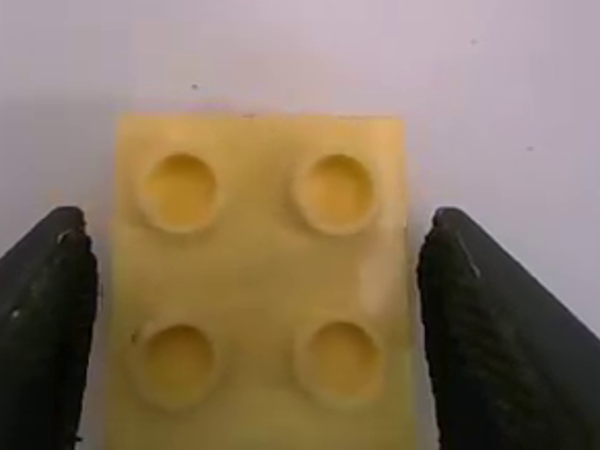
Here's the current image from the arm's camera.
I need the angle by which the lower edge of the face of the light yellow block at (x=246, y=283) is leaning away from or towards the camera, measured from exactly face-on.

away from the camera by 11°

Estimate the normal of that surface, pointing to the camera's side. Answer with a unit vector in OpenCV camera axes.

[0.05, 0.12, -0.99]

